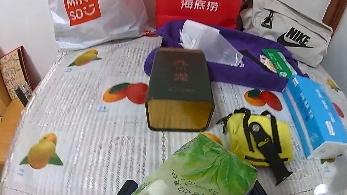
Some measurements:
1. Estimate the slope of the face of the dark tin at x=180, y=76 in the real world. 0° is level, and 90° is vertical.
1 degree
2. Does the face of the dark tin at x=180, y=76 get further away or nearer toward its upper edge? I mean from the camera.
further away
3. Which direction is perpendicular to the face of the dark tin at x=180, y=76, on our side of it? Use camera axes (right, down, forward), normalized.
[0.04, -0.70, -0.71]
